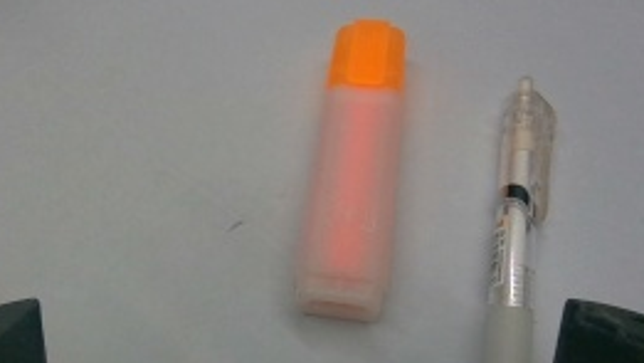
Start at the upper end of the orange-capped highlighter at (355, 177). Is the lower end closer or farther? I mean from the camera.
Closer
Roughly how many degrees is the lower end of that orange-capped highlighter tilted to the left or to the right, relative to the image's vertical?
Left by 7 degrees
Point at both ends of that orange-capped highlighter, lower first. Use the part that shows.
(337, 318) and (374, 21)
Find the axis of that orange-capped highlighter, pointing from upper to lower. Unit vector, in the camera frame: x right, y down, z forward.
x=-0.12, y=0.77, z=-0.62
